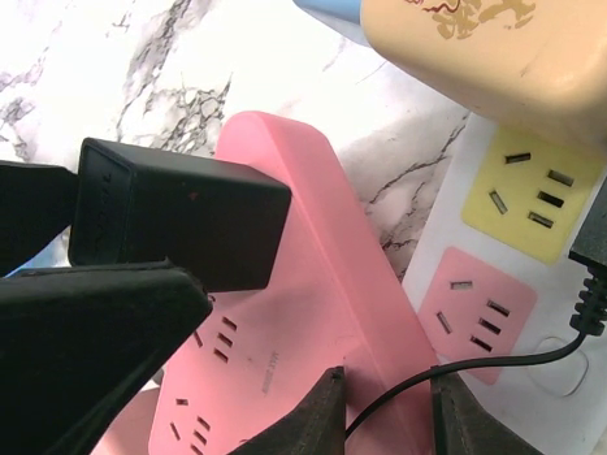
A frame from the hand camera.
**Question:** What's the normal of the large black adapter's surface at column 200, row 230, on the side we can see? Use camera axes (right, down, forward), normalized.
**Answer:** (0.63, 0.28, -0.72)

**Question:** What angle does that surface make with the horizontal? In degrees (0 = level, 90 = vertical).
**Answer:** 83 degrees

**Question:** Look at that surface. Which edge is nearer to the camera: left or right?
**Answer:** left

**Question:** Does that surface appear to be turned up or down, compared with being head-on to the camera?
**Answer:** down

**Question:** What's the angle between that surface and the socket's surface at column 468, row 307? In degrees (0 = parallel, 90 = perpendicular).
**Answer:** 85 degrees

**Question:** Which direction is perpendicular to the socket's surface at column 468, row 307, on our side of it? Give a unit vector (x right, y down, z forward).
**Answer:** (-0.68, -0.02, -0.74)

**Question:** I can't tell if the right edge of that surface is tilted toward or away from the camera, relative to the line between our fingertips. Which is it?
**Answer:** toward

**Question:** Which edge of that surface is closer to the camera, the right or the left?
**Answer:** right

